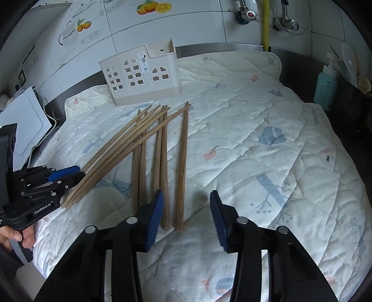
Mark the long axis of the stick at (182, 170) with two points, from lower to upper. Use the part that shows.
(178, 231) and (186, 109)
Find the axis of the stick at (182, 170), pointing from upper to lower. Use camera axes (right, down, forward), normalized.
[-0.04, 0.70, -0.71]
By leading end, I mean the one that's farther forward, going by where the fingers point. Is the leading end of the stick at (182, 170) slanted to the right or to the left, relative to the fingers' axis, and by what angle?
to the right by 3 degrees
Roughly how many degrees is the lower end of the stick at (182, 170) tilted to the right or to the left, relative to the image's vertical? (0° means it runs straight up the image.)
to the left by 4 degrees
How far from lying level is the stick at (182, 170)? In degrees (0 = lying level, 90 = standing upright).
1 degree
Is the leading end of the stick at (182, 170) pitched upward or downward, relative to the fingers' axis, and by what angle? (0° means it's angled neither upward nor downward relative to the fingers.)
upward by 32 degrees
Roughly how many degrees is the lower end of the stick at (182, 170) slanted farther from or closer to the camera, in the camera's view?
closer to the camera by 47 degrees
